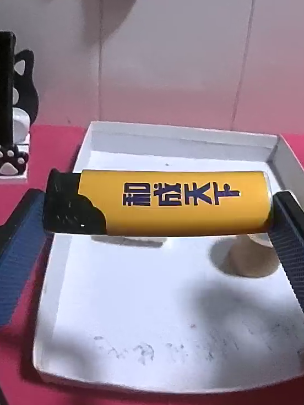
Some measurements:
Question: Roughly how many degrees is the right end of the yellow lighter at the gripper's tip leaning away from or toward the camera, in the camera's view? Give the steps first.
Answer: Ends: right (270, 202); left (44, 199)
Axis, left to right (right, down, forward): [1.00, 0.02, 0.00]
Result: away from the camera by 1 deg

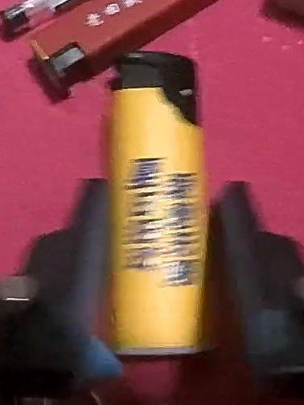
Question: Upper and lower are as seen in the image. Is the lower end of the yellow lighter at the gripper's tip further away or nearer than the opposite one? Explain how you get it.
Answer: Ends: lower (158, 354); upper (152, 52)
Axis, upper to lower (right, down, forward): [0.01, 0.96, -0.28]
Result: nearer

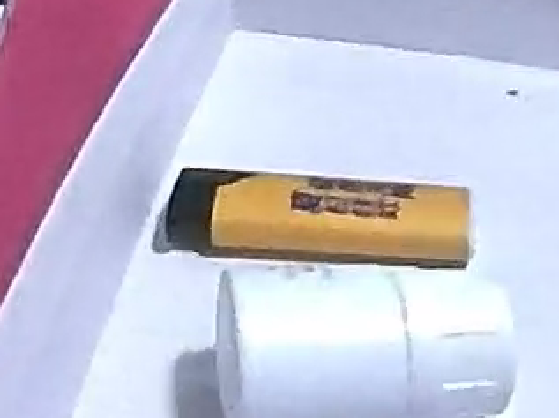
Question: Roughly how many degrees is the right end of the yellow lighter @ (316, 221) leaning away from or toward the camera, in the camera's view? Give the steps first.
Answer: Ends: right (473, 235); left (160, 206)
Axis, left to right (right, down, forward): [0.99, 0.09, -0.10]
Result: toward the camera by 4 deg

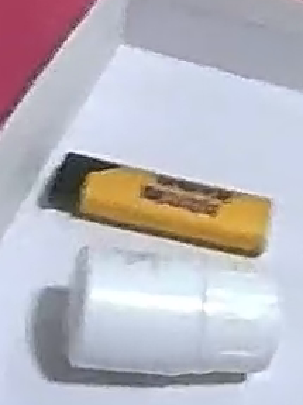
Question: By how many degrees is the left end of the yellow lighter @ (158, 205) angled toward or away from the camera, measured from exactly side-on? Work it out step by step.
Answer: Ends: left (48, 177); right (269, 230)
Axis, right to left (right, down, forward): [-0.97, -0.23, 0.06]
Result: away from the camera by 3 deg

